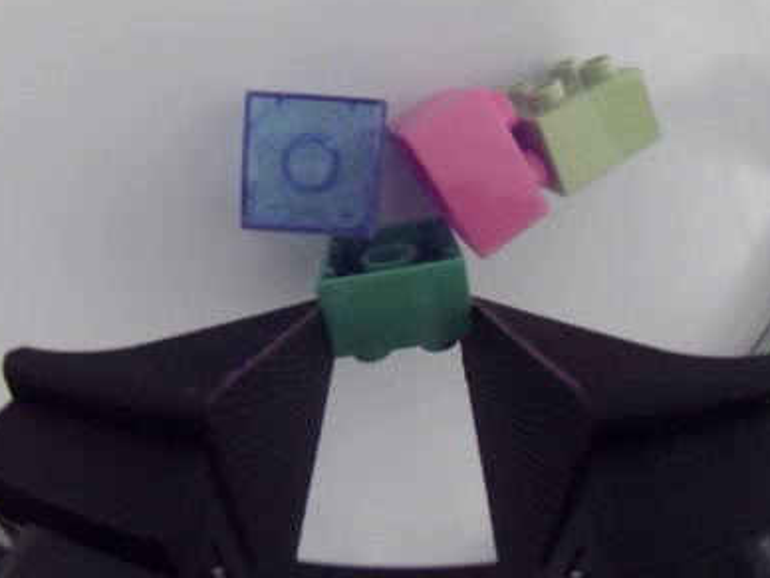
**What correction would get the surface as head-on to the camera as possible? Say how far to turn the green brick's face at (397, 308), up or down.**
Turn it up by 26 deg.

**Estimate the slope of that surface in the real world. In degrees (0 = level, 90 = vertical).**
6 deg.

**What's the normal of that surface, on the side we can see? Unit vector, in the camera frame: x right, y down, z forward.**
(0.03, 0.39, -0.92)

